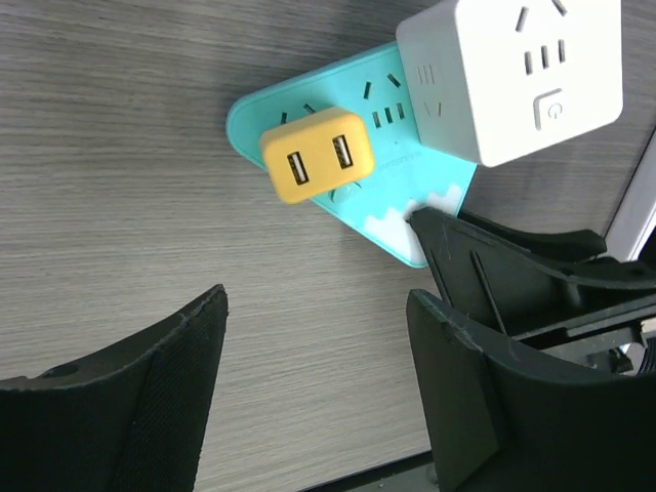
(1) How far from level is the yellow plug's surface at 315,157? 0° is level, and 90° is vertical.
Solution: 18°
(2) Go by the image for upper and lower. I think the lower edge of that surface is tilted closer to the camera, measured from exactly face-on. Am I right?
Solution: no
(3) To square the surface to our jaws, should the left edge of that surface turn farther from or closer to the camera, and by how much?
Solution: turn it 5° farther from the camera
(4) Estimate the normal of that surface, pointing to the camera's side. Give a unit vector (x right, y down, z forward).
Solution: [0.10, 0.37, -0.92]
